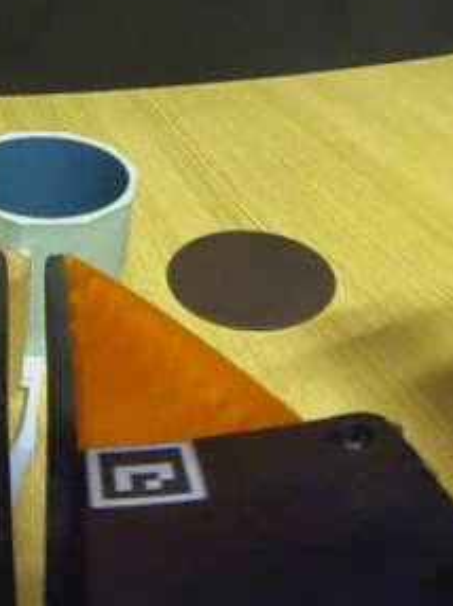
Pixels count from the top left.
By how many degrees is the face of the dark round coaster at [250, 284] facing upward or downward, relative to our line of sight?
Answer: up by 45°
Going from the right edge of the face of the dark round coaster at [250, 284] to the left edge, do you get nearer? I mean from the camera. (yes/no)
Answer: yes
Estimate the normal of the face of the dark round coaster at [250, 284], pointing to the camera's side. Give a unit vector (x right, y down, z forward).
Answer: [0.19, -0.67, -0.72]
